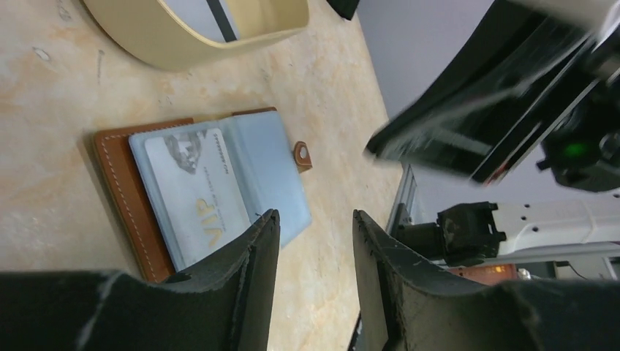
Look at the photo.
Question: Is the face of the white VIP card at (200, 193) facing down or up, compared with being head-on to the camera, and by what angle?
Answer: 10 deg up

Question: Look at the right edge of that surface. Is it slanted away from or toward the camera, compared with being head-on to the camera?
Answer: away

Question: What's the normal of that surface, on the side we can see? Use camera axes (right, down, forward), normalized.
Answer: (0.87, -0.16, -0.46)

